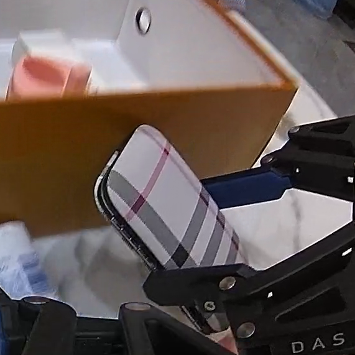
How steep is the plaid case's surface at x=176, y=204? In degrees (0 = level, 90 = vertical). 24 degrees.
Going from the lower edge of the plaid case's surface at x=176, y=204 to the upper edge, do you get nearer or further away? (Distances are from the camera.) Further away.
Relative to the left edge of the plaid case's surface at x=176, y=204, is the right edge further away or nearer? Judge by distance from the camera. Further away.
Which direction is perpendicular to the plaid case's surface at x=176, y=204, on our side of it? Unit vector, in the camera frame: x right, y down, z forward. x=0.70, y=-0.32, z=-0.63
